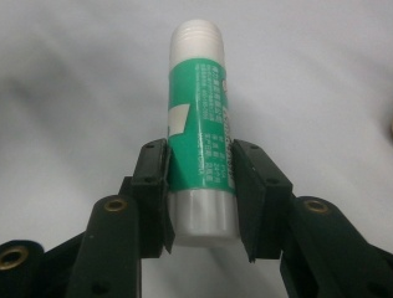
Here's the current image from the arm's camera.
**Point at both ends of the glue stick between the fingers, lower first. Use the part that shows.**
(204, 246) and (196, 20)

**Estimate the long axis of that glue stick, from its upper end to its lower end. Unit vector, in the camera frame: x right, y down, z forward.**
[0.03, 0.90, -0.44]

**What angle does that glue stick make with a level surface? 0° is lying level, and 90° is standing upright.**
3 degrees

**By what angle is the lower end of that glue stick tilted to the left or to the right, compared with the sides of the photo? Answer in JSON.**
{"direction": "right", "degrees": 2}

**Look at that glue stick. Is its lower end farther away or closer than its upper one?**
closer

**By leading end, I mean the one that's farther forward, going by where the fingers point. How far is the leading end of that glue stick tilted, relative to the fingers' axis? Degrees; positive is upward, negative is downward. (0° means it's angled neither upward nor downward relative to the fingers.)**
46

